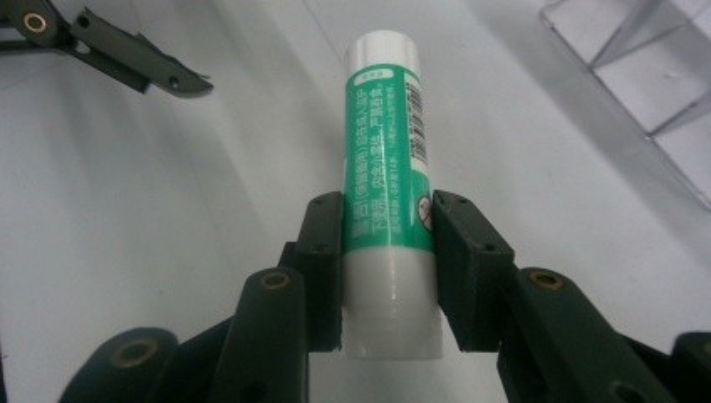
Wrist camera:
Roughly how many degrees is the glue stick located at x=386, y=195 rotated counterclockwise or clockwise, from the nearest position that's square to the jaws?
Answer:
0°
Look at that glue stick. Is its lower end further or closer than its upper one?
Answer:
closer
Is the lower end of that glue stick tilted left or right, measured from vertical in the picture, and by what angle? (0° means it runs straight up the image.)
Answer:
1° right
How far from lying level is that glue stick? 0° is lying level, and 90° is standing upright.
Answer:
3°
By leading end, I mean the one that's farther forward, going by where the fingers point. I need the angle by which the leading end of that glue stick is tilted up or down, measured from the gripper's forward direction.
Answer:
57° up
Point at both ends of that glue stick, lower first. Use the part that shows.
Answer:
x=388, y=358 and x=383, y=30
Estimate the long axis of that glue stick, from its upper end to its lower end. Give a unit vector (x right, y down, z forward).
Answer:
x=0.00, y=0.97, z=-0.25
